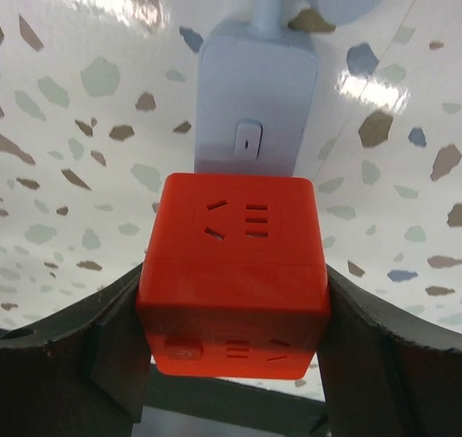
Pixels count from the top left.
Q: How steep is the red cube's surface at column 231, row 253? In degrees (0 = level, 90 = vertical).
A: 78 deg
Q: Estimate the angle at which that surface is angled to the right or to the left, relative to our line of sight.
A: right by 1 deg
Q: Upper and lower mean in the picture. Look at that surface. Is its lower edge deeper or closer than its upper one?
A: closer
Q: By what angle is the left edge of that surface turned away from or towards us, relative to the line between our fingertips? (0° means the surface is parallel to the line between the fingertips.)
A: towards by 1 deg
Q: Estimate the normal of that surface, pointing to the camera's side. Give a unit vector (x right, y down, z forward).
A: [0.01, -0.58, -0.81]
